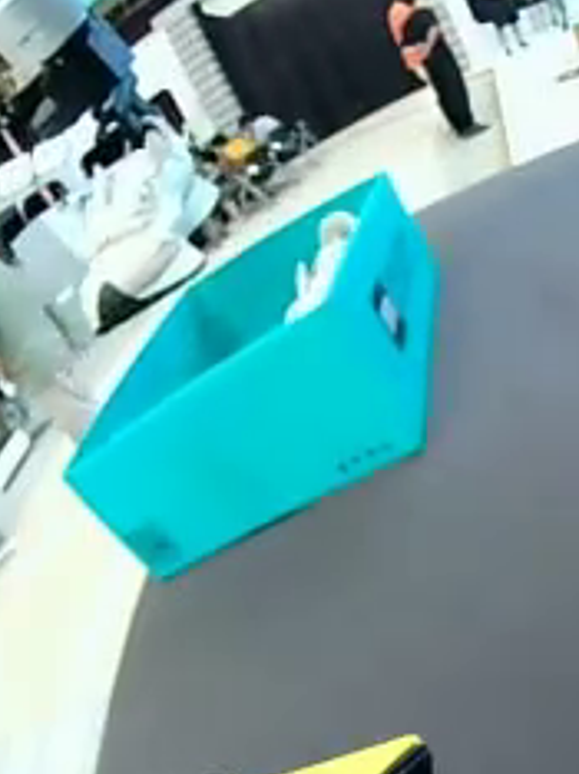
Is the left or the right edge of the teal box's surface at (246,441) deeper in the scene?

The left edge

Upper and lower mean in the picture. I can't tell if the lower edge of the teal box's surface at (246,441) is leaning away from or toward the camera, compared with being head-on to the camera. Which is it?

Away from the camera

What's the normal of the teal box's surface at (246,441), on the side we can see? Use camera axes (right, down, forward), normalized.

[-0.16, 0.54, -0.83]

